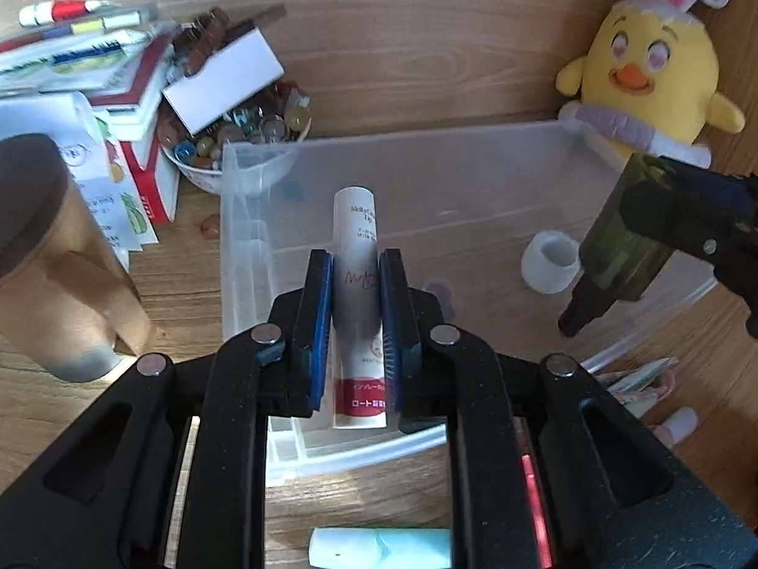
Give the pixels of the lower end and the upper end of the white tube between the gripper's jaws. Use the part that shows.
x=361, y=428 and x=352, y=186
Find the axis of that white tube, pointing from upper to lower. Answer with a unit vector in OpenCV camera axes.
[0.06, 0.95, -0.31]
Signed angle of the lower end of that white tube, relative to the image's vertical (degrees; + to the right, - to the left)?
2
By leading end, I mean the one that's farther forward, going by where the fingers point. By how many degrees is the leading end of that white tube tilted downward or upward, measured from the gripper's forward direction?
39° up
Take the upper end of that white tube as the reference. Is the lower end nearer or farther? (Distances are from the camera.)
Nearer
